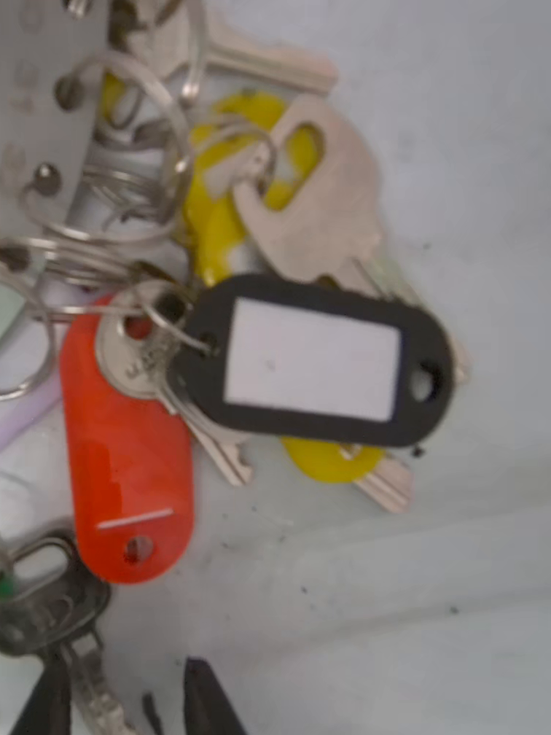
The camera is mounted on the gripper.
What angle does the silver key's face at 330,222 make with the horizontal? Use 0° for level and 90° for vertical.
19 degrees.
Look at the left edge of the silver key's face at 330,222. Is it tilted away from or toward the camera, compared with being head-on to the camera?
Toward.
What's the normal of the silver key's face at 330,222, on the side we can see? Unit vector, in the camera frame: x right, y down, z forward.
[0.57, 0.01, -0.82]
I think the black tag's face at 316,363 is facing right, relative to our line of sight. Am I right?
Yes.
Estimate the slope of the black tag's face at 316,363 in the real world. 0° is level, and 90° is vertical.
13 degrees.
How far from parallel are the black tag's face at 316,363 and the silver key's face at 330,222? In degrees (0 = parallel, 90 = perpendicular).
7 degrees.
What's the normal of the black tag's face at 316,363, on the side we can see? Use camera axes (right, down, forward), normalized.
[0.47, 0.00, -0.88]
